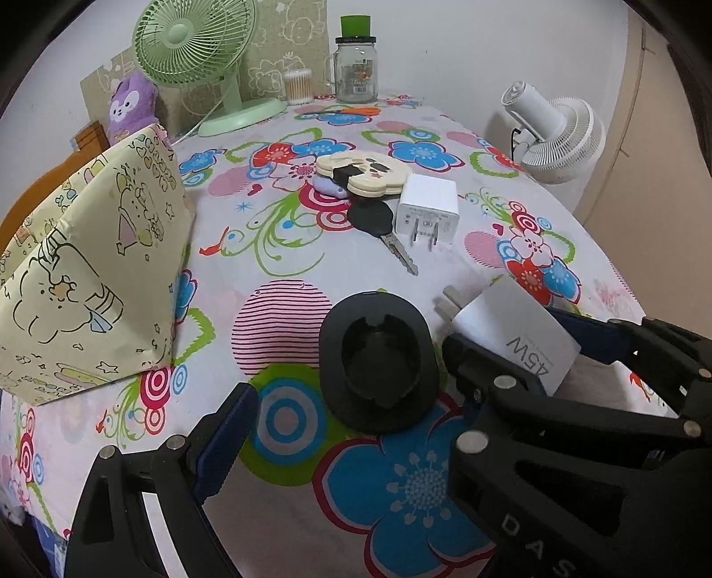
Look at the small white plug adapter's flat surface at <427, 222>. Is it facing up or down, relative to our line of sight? Down
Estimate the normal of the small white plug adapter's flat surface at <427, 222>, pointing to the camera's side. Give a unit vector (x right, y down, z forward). x=-0.24, y=0.74, z=-0.63
